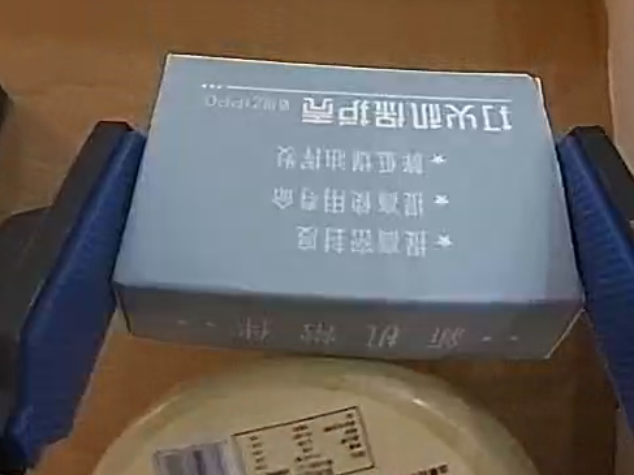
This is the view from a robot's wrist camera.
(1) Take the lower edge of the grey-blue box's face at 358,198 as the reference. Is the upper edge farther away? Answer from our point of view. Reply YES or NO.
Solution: YES
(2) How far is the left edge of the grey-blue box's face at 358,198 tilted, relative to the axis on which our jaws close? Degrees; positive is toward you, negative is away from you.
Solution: 3
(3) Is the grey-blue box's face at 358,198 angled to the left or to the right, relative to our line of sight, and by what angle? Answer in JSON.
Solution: {"direction": "right", "degrees": 4}
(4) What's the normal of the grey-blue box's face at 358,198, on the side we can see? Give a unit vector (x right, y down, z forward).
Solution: (0.03, -0.40, -0.92)
